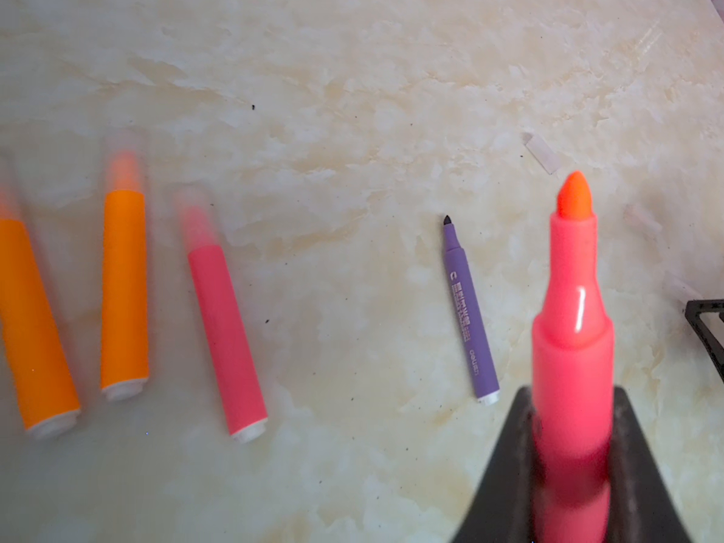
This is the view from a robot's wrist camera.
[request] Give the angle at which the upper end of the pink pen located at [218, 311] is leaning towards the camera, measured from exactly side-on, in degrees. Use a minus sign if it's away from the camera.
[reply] -20
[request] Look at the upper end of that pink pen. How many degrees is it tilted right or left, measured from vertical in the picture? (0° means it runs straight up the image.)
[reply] 14 degrees left.
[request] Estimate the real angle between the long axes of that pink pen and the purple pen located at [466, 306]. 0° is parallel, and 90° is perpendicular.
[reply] 9 degrees.
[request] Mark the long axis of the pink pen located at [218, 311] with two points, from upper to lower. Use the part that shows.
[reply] [187, 186] and [250, 440]
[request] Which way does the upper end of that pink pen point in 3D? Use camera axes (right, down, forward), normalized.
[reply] (-0.34, -0.89, 0.30)
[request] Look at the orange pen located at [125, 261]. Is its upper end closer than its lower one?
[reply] No.
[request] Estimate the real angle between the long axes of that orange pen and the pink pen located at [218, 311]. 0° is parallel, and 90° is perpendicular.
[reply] 8 degrees.
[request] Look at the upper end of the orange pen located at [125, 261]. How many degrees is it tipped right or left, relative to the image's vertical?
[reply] 1 degree right.
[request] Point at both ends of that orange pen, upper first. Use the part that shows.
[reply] [126, 131] and [124, 399]
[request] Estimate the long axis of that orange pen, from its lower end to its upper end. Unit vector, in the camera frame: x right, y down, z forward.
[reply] (-0.21, -0.93, 0.31)
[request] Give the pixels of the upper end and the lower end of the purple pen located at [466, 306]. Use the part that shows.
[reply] [444, 216] and [490, 404]
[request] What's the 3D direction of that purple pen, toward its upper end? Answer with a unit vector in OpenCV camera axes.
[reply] (-0.20, -0.94, 0.28)
